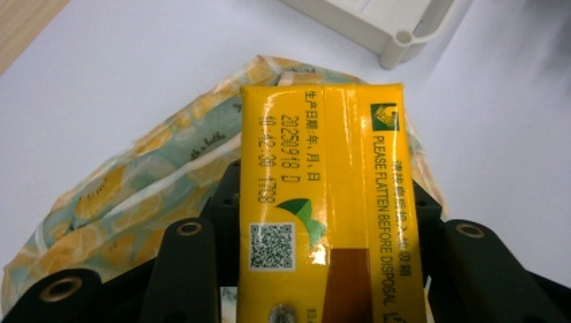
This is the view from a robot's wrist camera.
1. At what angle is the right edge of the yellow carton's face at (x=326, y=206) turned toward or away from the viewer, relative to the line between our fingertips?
1 degree away
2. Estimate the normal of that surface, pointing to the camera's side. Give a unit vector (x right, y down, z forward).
[0.02, -0.23, -0.97]
